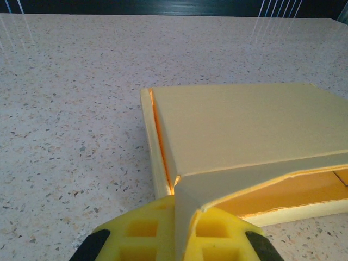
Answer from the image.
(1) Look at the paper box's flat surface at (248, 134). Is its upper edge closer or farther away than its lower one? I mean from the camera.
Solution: Farther away
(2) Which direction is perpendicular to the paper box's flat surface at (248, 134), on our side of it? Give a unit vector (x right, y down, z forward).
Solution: x=0.04, y=-0.82, z=-0.58
